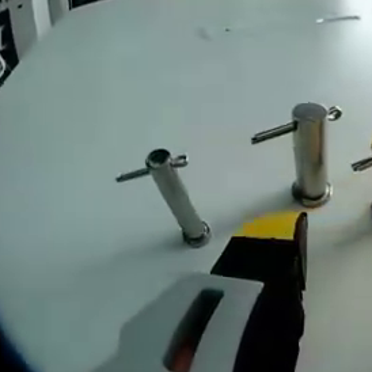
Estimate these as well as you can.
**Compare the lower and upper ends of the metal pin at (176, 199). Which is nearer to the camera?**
upper

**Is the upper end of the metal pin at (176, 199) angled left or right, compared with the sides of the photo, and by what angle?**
28° left

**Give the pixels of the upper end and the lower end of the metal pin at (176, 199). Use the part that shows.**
(153, 150) and (203, 245)

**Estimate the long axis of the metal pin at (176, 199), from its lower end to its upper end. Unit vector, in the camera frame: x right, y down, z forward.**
x=-0.29, y=-0.66, z=-0.70

